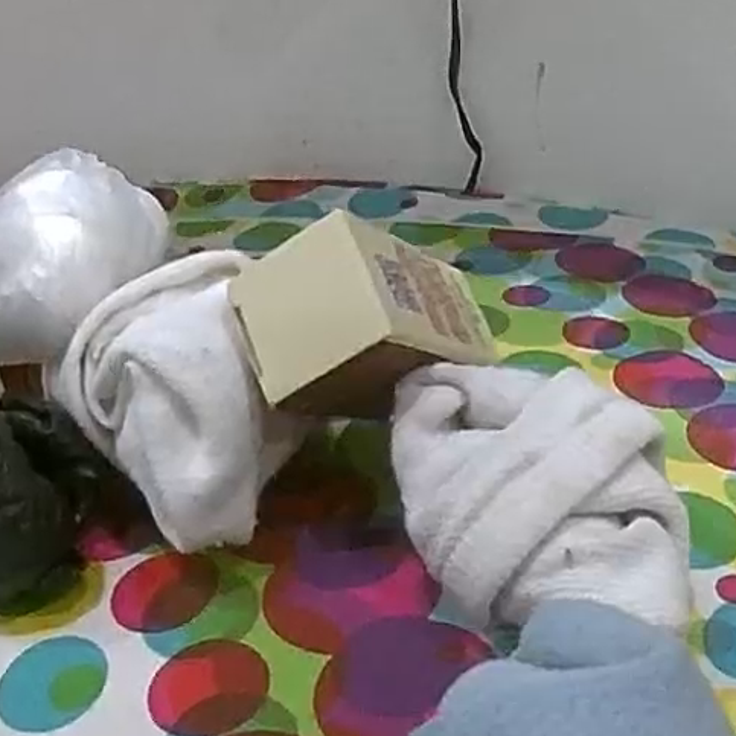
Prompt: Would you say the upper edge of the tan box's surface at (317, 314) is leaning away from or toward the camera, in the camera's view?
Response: away from the camera

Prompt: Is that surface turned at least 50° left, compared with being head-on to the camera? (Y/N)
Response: N

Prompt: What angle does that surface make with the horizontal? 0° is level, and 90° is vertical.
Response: 51°

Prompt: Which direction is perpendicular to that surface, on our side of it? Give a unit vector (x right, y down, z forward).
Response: [-0.43, -0.15, -0.89]

